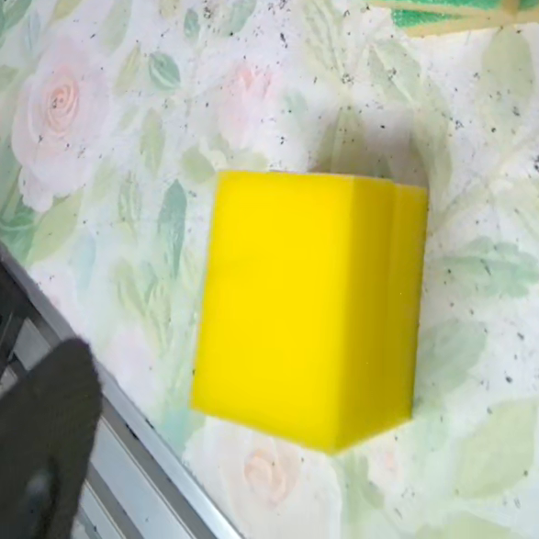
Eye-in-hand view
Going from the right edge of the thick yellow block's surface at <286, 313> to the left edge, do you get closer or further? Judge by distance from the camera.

Further.

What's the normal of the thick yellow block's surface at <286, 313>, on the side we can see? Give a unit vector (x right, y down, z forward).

[-0.65, 0.02, -0.76]

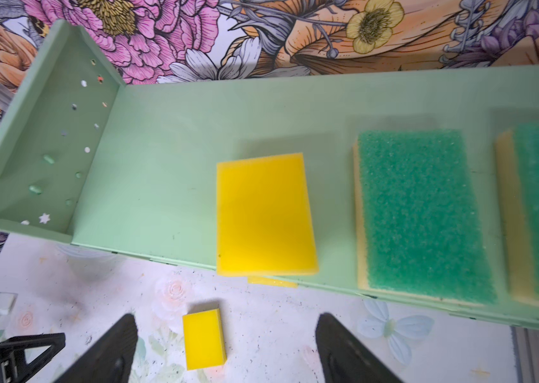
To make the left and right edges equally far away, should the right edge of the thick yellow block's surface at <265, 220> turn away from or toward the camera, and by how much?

Turn it 2° away from the camera.

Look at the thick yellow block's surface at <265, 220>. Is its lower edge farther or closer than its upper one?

Closer.

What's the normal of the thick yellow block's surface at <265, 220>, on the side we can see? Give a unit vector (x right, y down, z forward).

[-0.03, -0.35, -0.94]

